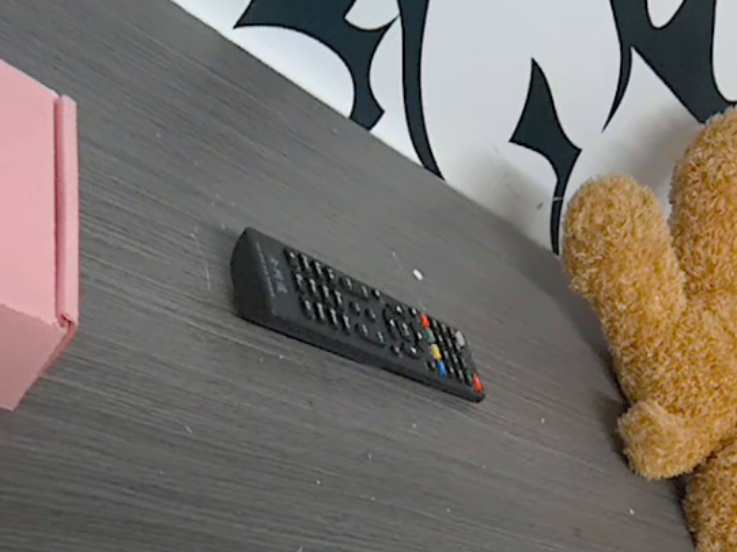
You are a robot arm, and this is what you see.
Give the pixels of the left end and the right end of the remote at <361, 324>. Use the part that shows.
<229, 264> and <489, 381>

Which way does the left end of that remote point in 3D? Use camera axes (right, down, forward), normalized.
x=-0.65, y=-0.30, z=-0.70

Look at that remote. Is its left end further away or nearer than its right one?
Nearer

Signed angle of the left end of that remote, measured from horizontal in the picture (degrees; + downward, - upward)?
-24

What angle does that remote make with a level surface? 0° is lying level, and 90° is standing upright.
4°

